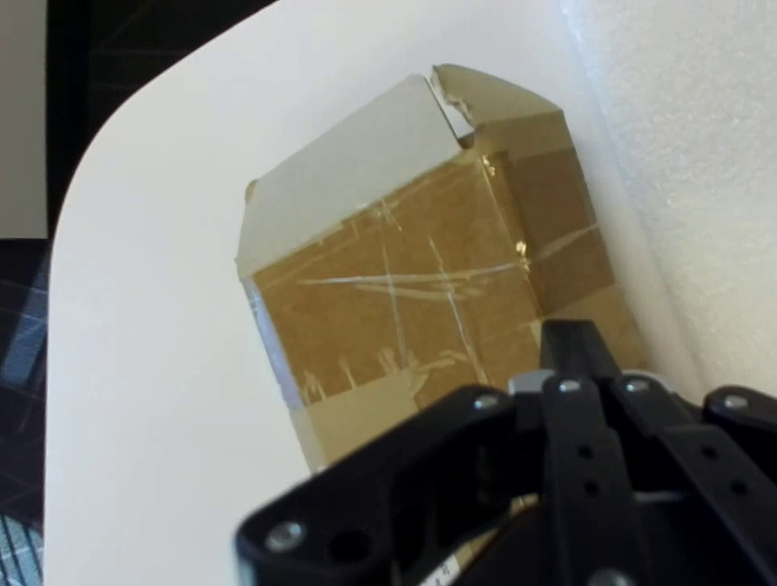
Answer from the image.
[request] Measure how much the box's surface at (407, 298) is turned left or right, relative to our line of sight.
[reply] left by 33 deg
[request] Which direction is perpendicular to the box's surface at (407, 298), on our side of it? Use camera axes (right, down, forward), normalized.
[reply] x=-0.56, y=0.11, z=-0.82
